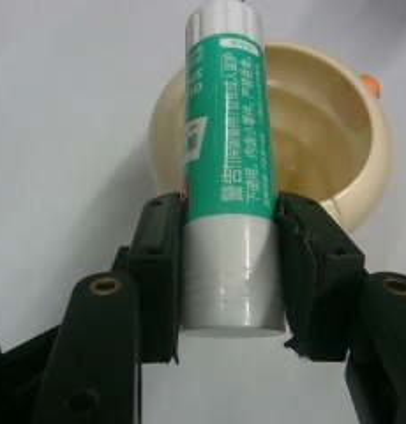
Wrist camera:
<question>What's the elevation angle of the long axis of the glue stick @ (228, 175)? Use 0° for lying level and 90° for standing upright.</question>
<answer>2°</answer>
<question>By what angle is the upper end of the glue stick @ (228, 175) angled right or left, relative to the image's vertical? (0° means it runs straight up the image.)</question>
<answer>1° left</answer>
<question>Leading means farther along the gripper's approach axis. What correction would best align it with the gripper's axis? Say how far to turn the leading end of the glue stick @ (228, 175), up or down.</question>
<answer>turn it 53° down</answer>
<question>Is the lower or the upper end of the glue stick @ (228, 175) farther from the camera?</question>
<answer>the upper end</answer>
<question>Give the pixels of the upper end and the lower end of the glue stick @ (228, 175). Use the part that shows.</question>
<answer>(224, 0) and (231, 336)</answer>
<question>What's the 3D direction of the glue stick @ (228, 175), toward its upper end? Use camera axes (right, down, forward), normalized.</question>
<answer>[0.00, -0.94, 0.33]</answer>
